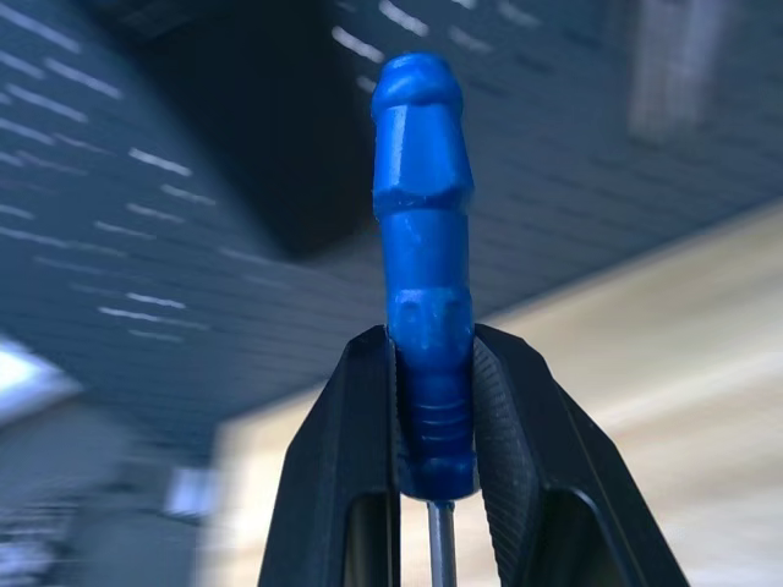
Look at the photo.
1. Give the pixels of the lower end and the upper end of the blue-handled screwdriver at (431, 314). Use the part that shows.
(443, 586) and (418, 53)
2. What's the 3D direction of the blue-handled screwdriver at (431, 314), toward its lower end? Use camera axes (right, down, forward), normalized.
(0.05, 1.00, -0.02)
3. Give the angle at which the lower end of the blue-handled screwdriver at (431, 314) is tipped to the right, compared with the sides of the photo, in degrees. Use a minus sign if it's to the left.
3
